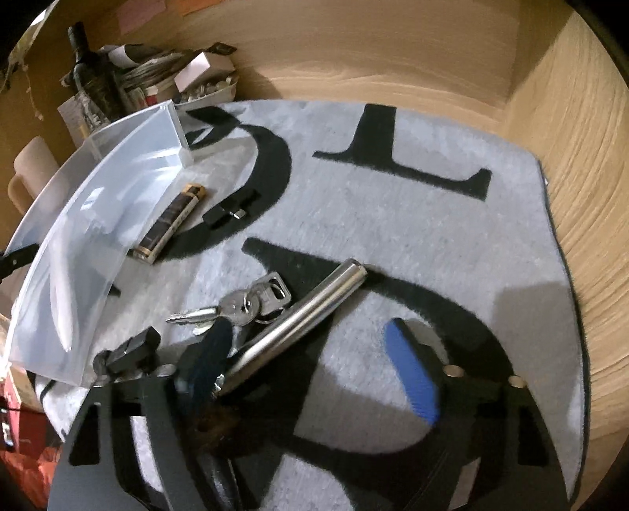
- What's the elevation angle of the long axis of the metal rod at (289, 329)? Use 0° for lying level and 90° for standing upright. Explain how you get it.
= Ends: left (214, 390); right (361, 264)
Axis, right to left (right, down, forward): (-0.72, 0.58, -0.39)
Up: (-0.06, -0.57, -0.82)
Result: 2°
